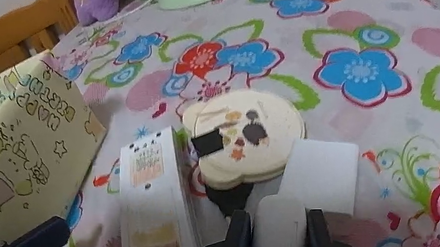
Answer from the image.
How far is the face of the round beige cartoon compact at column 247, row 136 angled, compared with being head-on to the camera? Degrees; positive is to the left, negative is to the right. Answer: 3
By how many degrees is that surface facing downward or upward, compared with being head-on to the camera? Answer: up by 39 deg
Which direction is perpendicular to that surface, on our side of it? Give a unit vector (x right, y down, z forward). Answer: [-0.11, -0.67, -0.74]
